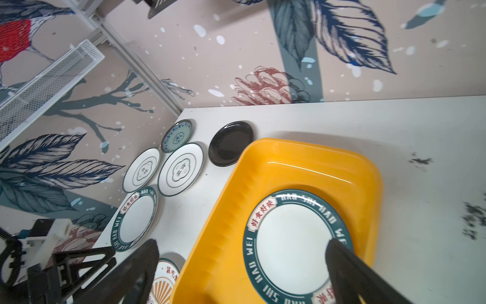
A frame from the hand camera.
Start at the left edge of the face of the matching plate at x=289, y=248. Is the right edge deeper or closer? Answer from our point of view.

closer

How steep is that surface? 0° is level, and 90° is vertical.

6 deg

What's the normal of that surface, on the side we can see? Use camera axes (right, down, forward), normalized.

x=-0.37, y=-0.50, z=-0.78

